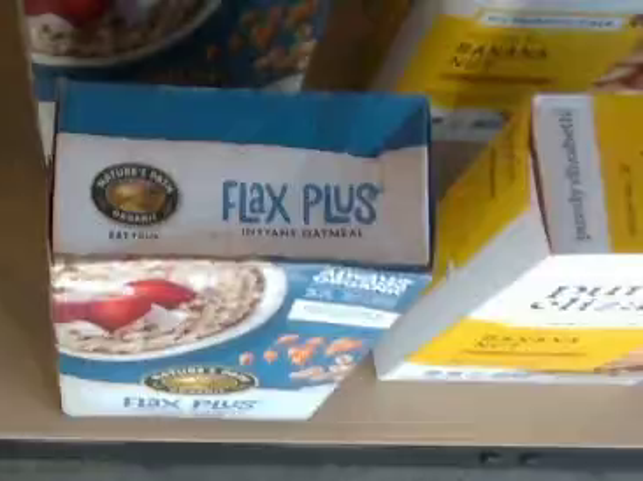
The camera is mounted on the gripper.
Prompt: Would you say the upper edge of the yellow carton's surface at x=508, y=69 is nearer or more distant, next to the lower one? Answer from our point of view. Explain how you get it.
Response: Normal (right, down, forward): [-0.01, 0.95, -0.31]
Result: Nearer.

